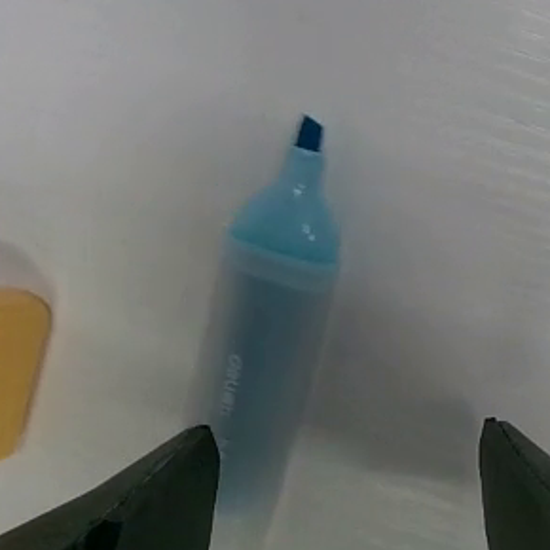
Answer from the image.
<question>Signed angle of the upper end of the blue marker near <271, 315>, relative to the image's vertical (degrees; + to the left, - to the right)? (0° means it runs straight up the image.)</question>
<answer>-9</answer>
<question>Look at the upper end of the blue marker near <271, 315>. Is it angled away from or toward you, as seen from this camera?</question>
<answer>Toward me</answer>
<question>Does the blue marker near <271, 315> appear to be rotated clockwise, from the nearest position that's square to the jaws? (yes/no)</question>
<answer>Yes</answer>
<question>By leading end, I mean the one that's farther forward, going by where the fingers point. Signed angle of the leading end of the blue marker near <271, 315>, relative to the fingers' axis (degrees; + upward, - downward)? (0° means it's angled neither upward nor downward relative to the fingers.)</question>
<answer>59</answer>
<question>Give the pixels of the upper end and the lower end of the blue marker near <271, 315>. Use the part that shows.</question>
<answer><302, 117> and <241, 513></answer>
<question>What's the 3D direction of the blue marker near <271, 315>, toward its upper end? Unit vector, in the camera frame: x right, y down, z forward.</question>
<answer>[0.15, -0.96, -0.26]</answer>
